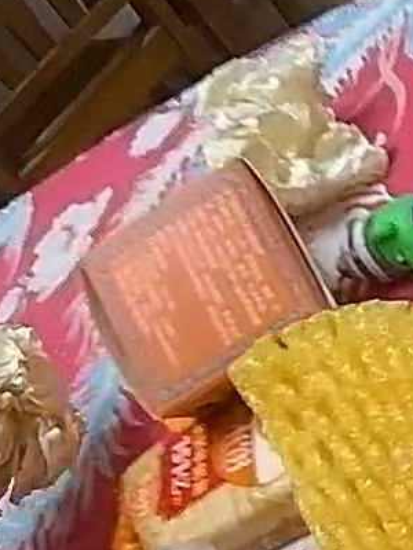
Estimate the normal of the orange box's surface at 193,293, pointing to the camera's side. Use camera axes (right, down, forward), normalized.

[-0.30, -0.15, -0.94]

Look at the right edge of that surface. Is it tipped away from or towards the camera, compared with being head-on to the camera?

Towards

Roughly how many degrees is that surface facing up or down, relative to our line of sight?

8° up

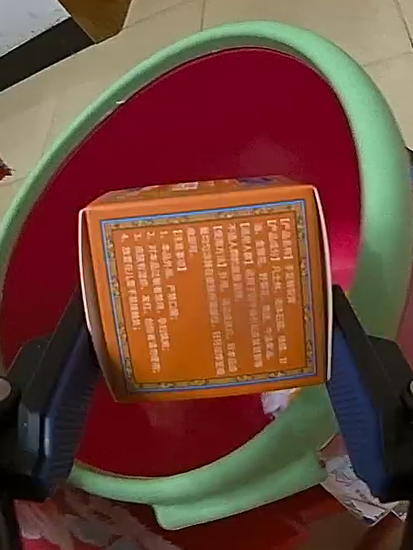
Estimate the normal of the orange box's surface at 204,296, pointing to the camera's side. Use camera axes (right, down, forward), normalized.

[-0.01, 0.20, -0.98]

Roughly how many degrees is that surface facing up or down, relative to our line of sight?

14° down

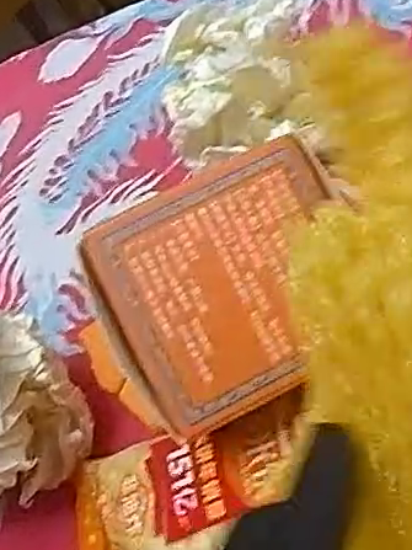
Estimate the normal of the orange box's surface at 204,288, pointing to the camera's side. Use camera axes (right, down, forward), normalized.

[-0.07, -0.04, -1.00]

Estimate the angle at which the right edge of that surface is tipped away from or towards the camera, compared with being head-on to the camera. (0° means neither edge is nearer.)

4° towards

